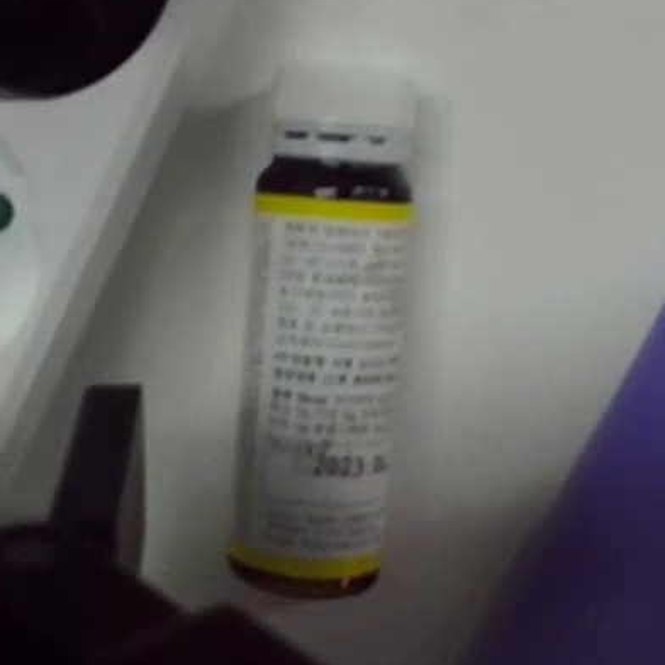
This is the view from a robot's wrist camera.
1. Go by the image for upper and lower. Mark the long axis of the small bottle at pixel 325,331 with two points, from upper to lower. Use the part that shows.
347,67 and 303,597
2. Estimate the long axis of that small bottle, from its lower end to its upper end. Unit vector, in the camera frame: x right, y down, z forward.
[0.08, -0.99, -0.11]
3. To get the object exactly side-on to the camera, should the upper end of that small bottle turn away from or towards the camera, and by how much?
Turn it 7 degrees away from the camera
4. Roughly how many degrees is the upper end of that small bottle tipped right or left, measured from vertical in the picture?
5 degrees right
